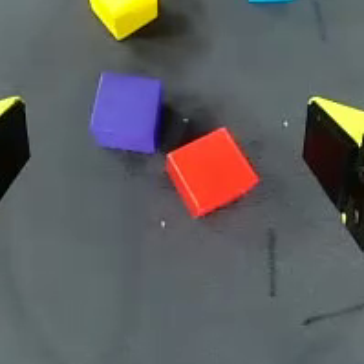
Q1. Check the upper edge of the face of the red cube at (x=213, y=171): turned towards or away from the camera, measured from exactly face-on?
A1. away

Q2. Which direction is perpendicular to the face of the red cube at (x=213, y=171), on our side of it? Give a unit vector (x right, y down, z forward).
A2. (0.04, -0.17, -0.98)

